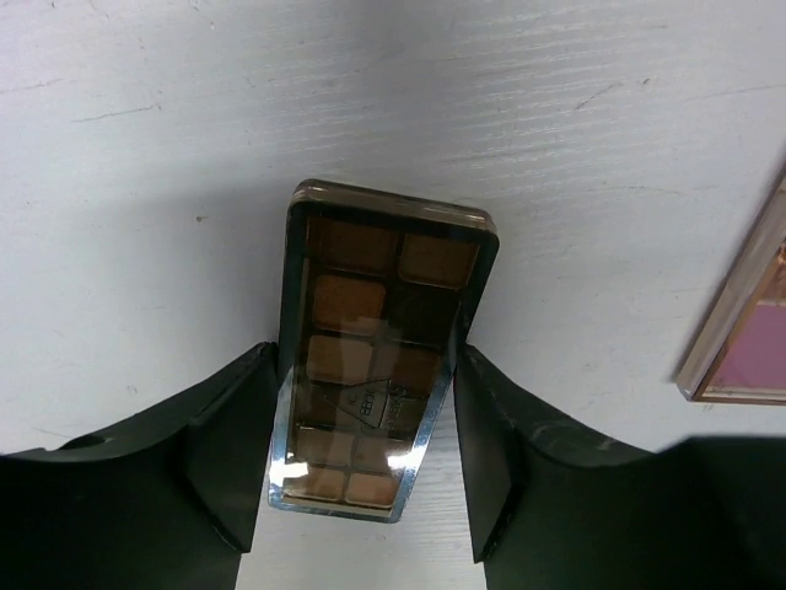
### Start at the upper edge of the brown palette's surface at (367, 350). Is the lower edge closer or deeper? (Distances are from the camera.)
Deeper.

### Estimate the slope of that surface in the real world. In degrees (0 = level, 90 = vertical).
2°.

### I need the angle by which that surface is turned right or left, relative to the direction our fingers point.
Left by 1°.

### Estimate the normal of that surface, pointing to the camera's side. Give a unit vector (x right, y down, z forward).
x=-0.02, y=0.54, z=-0.84

